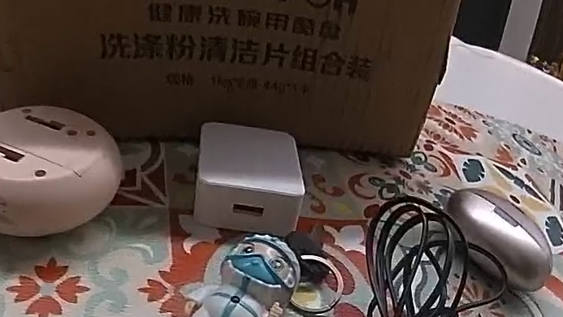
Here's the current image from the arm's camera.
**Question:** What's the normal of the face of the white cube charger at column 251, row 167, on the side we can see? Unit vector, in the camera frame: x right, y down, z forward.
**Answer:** [0.20, -0.84, -0.50]

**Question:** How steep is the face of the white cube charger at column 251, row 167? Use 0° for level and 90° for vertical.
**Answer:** 1°

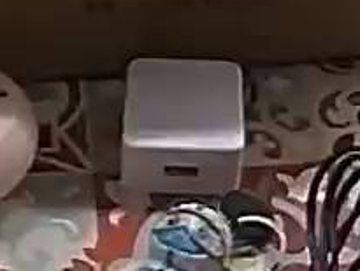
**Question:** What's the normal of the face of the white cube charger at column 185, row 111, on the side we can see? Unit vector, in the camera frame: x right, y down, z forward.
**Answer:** [0.05, -0.76, -0.64]

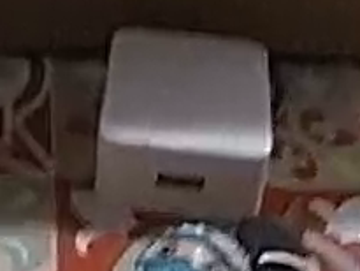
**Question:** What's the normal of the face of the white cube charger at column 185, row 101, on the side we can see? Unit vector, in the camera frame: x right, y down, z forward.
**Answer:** [0.11, -0.79, -0.61]

